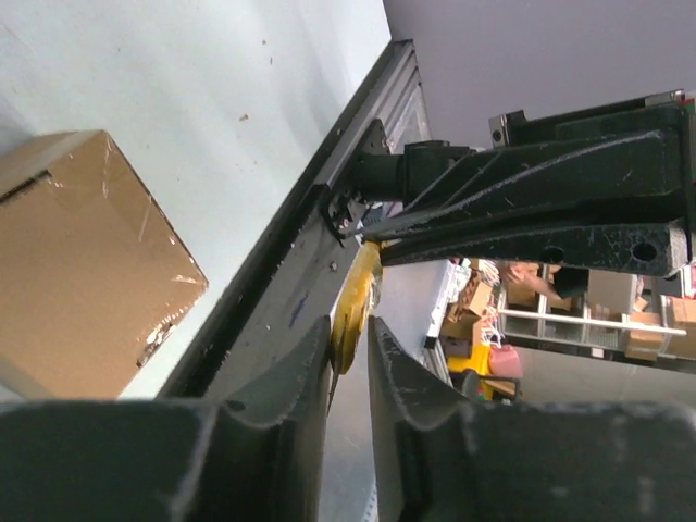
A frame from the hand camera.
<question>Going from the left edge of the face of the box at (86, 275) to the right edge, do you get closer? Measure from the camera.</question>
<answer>nope</answer>
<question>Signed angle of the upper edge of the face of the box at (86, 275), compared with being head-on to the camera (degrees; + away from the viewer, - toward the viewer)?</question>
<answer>-6</answer>
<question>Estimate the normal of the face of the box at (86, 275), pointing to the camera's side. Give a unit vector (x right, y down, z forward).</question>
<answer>(0.88, 0.07, -0.47)</answer>
